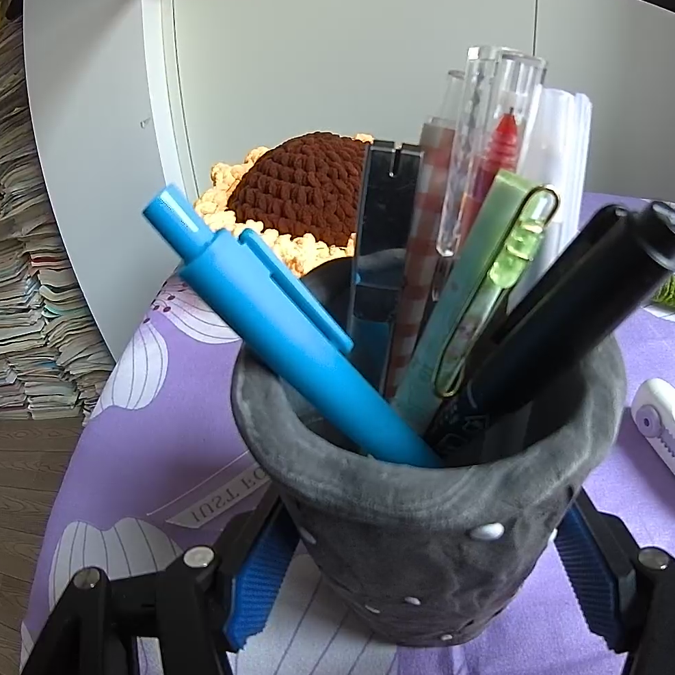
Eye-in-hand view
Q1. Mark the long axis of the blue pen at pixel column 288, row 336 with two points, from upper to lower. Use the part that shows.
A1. column 159, row 192 and column 429, row 474

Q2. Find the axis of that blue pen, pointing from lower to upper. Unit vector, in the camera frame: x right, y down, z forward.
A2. [-0.60, -0.66, -0.45]

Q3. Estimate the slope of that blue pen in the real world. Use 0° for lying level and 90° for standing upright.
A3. 60 degrees

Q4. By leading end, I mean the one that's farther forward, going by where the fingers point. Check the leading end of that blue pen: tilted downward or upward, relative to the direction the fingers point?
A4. down

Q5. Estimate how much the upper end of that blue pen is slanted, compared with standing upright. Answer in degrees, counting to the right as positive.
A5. -29

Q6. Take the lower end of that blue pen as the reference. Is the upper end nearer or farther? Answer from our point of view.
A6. nearer

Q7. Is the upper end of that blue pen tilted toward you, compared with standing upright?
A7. no

